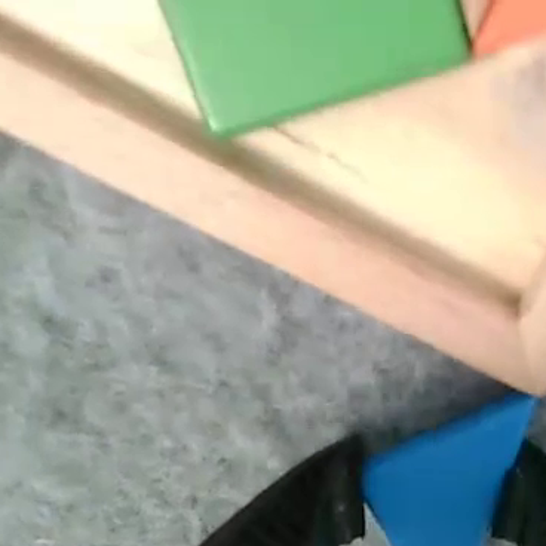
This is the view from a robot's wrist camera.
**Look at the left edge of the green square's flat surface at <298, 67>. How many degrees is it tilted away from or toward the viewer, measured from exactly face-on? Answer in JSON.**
{"direction": "away", "degrees": 10}

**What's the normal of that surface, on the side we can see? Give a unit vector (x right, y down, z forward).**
x=-0.21, y=0.33, z=-0.92

